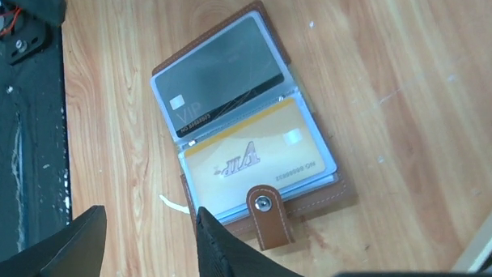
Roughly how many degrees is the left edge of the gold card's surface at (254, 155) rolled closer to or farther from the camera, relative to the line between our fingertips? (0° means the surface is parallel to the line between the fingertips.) farther from the camera by 31°
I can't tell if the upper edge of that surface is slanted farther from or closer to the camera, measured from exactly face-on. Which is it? farther from the camera
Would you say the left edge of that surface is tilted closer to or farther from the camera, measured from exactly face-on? farther from the camera
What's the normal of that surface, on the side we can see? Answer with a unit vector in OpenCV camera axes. (-0.32, -0.26, -0.91)
